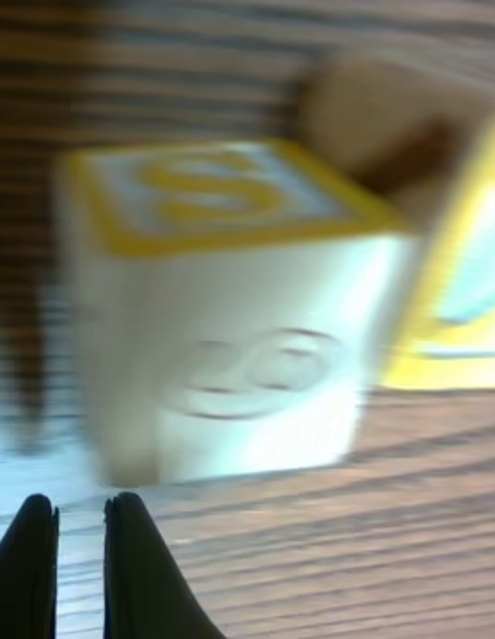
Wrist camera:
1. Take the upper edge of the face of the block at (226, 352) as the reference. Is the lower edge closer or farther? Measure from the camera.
Farther
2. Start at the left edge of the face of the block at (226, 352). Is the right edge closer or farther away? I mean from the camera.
Farther away
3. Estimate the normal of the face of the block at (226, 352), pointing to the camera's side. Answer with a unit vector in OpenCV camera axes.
(0.28, 0.55, -0.79)
